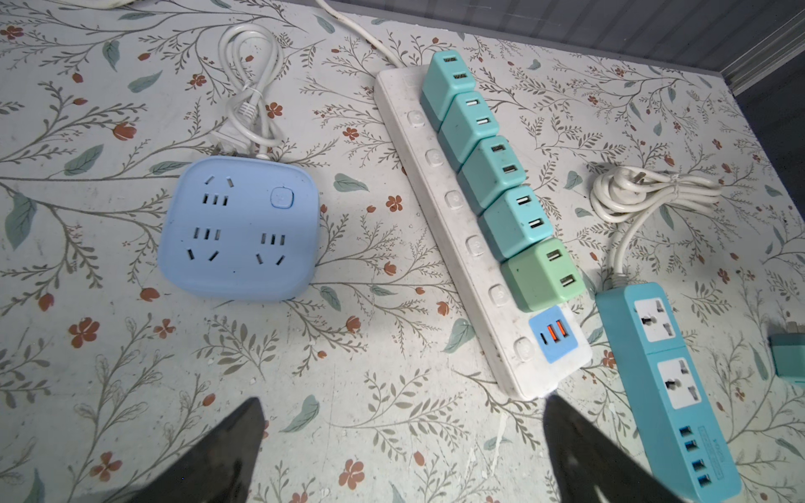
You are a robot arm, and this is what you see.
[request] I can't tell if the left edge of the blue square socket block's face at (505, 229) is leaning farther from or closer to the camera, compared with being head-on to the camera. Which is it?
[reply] farther from the camera
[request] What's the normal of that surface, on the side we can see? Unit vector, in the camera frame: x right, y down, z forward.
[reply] x=-0.88, y=0.29, z=-0.36
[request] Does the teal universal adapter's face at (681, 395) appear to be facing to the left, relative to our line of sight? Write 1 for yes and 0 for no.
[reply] 0
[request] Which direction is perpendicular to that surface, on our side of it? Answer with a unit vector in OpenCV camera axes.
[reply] x=0.21, y=-0.34, z=-0.92
